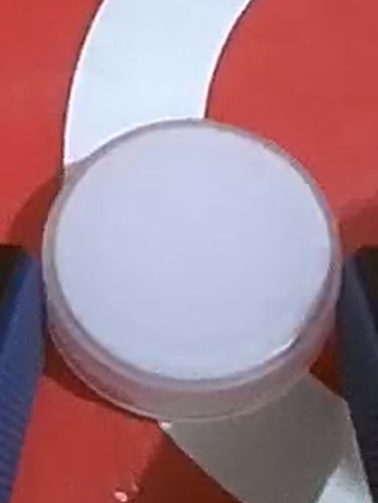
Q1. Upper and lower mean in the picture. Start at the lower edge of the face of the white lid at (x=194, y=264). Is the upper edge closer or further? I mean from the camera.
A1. Further

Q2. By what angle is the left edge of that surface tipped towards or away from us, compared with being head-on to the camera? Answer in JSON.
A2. {"direction": "towards", "degrees": 5}

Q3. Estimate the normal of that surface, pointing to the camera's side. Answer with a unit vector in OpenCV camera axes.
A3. x=0.07, y=-0.37, z=-0.93

